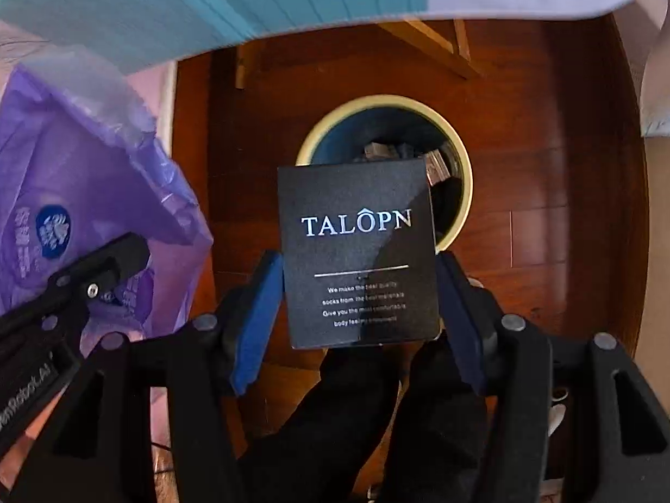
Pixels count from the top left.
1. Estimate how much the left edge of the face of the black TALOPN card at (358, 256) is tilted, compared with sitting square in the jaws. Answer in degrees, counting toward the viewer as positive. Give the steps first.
Normal (right, down, forward): [-0.05, -0.06, -1.00]
Line between the fingertips: [1.00, 0.01, -0.06]
Result: 1
